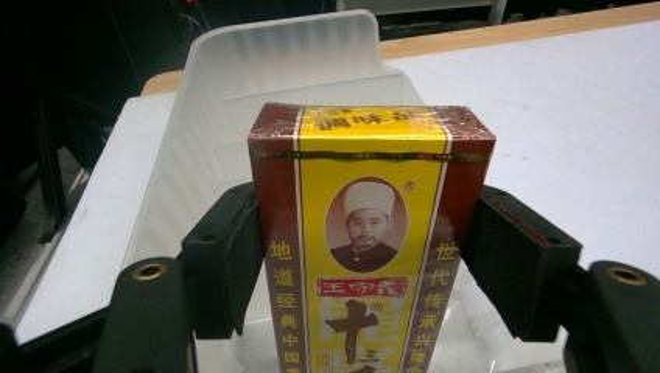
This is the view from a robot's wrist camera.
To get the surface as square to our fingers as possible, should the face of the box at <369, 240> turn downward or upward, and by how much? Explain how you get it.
Normal (right, down, forward): (0.00, 0.44, -0.90)
Fingers: (0.00, -0.30, 0.95)
Result: Turn it 9 deg up
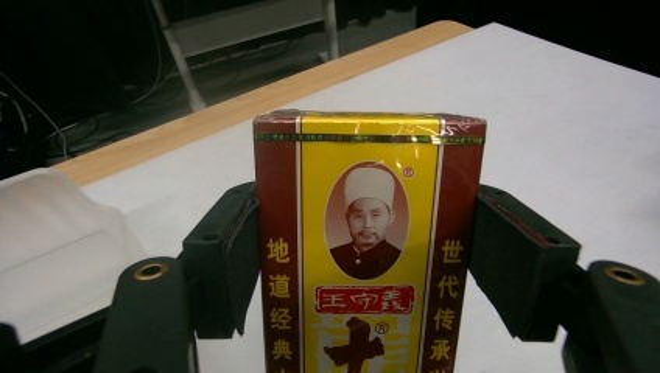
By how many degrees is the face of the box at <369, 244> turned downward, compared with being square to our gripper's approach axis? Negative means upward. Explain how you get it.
Normal (right, down, forward): (-0.01, 0.20, -0.98)
Fingers: (0.00, -0.30, 0.95)
Result: -6
